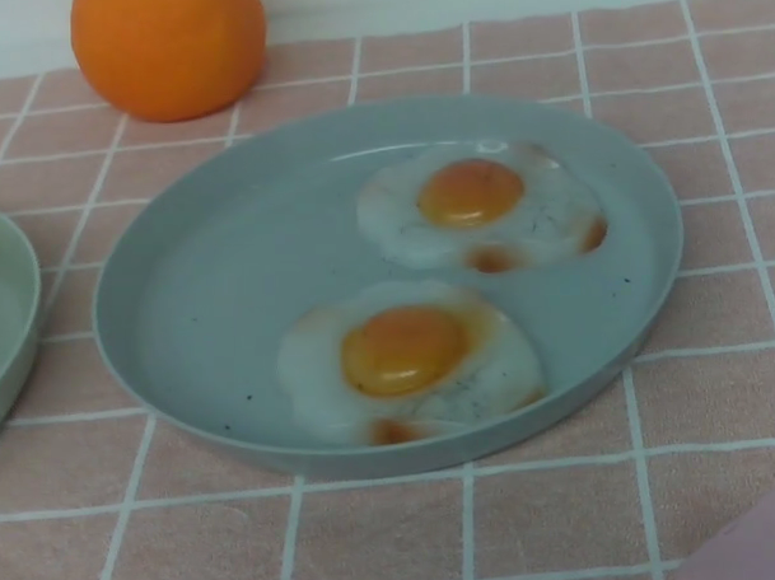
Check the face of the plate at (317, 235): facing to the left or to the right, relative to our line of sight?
Left.
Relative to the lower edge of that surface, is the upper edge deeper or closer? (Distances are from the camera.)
Deeper.
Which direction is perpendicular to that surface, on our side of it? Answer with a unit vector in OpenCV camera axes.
(-0.22, -0.78, -0.58)
